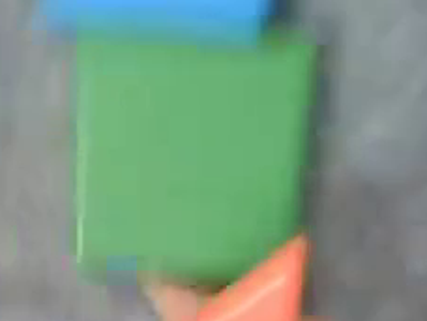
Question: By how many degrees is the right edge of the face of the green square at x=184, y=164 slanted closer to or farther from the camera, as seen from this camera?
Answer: 3° closer to the camera

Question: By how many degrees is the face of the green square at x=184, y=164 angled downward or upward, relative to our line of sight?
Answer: 12° downward

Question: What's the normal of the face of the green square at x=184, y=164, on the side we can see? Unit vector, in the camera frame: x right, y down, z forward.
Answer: x=-0.01, y=0.20, z=-0.98

